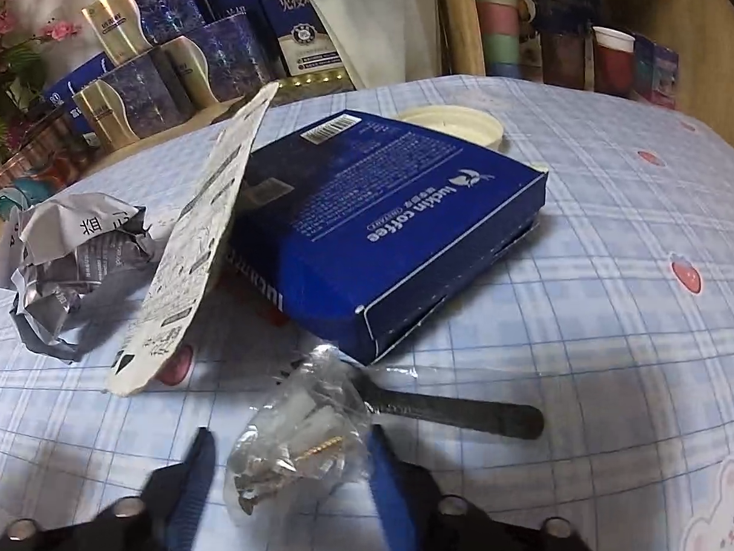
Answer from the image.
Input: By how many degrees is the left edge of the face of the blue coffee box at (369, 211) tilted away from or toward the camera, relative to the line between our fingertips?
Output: 20° away
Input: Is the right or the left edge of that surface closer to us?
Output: right
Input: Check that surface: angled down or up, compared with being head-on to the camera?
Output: up
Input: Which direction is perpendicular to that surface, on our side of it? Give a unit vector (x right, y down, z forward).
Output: [-0.20, -0.70, -0.69]
